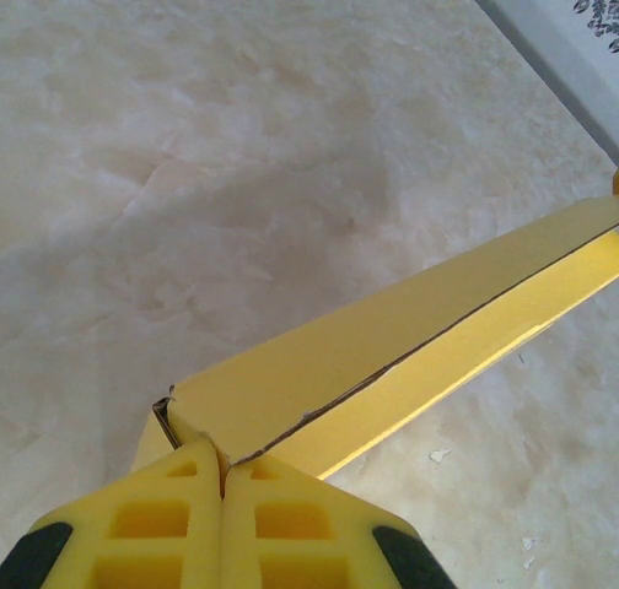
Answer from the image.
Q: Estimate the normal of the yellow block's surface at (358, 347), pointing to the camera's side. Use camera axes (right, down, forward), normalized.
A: x=0.02, y=-0.90, z=-0.44
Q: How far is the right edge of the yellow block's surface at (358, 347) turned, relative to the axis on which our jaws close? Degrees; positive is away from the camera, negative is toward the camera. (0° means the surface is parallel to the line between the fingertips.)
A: -4
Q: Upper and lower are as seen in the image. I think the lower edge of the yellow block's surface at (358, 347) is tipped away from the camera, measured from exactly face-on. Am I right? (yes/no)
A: No.
